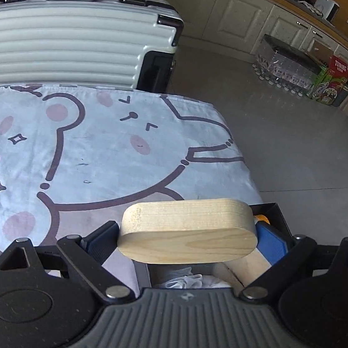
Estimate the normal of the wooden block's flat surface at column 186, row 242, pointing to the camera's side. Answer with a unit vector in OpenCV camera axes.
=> x=-0.07, y=0.60, z=-0.80
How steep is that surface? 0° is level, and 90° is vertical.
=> 76 deg
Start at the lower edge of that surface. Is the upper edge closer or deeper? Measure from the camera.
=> closer
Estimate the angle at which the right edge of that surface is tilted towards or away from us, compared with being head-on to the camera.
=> towards by 2 deg
